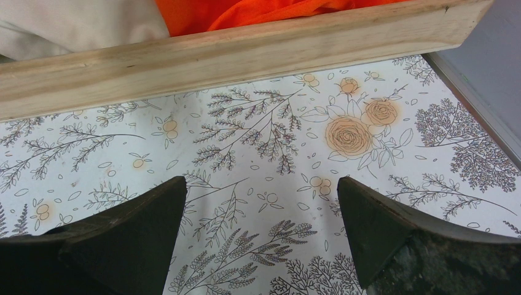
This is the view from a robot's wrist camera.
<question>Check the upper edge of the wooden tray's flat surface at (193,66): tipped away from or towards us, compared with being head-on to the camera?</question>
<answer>towards us</answer>
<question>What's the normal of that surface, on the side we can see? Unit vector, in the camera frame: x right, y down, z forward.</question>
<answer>(0.17, 0.85, -0.50)</answer>
